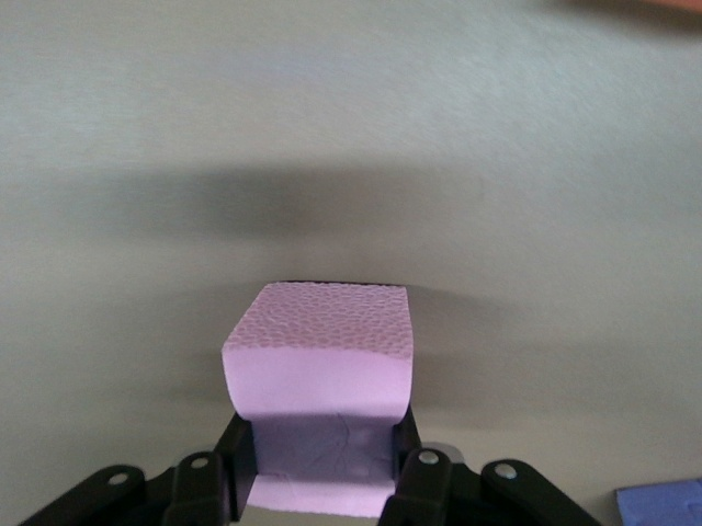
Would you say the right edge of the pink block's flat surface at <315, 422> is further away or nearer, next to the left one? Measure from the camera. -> nearer
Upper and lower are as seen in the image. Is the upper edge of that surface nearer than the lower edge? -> yes
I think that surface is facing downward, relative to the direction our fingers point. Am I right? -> yes
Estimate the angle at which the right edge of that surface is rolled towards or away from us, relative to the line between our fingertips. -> towards us by 5°
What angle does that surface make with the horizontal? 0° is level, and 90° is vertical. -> 1°
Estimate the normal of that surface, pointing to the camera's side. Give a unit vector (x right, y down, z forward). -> x=-0.08, y=0.26, z=-0.96
